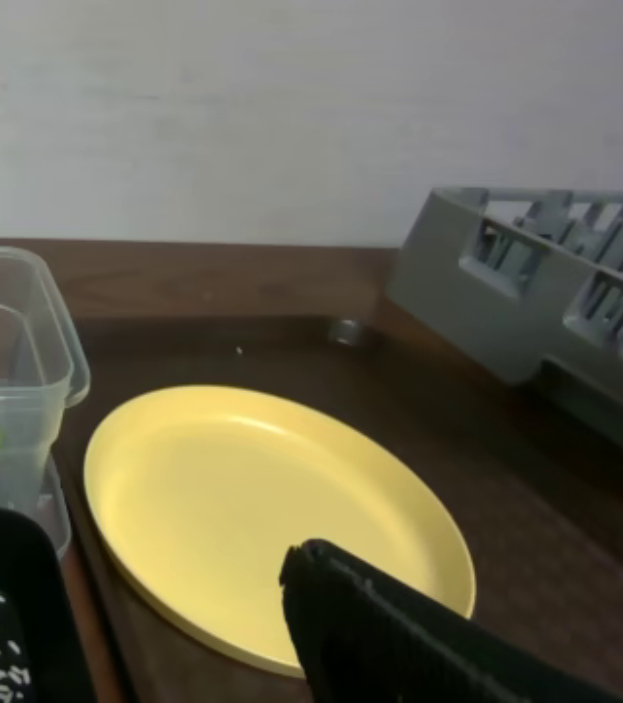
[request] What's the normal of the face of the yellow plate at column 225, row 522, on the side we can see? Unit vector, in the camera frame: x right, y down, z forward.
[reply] (0.33, -0.83, -0.46)
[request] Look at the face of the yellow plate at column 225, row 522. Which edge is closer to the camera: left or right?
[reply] left
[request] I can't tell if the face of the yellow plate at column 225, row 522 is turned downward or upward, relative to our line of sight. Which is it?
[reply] up
